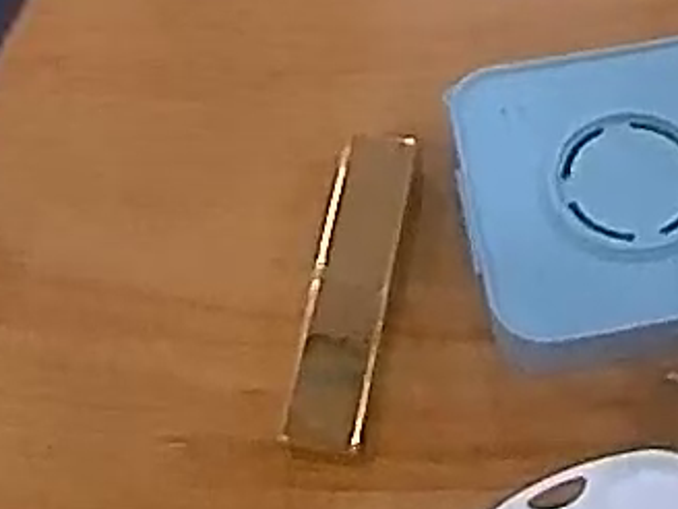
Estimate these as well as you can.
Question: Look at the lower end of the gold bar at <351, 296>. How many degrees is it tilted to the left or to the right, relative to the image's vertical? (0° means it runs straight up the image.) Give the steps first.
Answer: Ends: lower <317, 461>; upper <386, 128>
Result: 12 degrees left.

